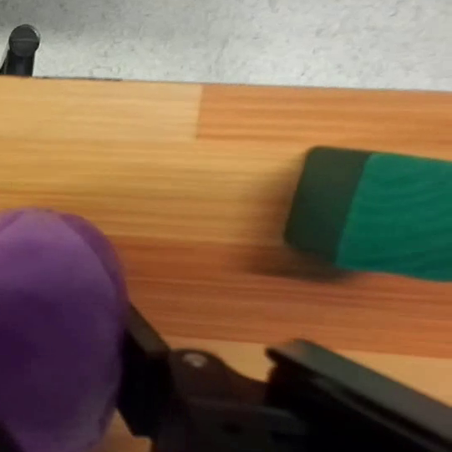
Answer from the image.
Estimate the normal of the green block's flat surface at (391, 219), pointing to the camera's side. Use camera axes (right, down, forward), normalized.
[0.25, 0.20, -0.95]
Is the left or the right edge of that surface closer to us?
The left edge.
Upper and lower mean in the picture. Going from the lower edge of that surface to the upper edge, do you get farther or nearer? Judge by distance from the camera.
Nearer.
